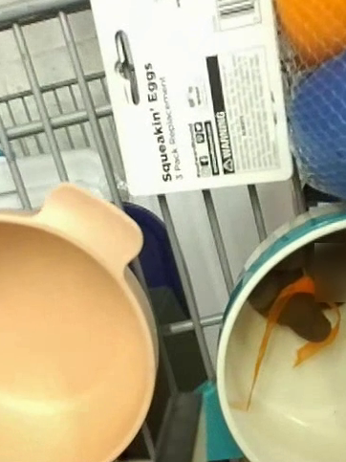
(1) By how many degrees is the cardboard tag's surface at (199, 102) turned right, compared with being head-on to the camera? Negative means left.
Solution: -25
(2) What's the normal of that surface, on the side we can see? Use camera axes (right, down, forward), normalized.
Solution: [-0.46, 0.20, -0.87]
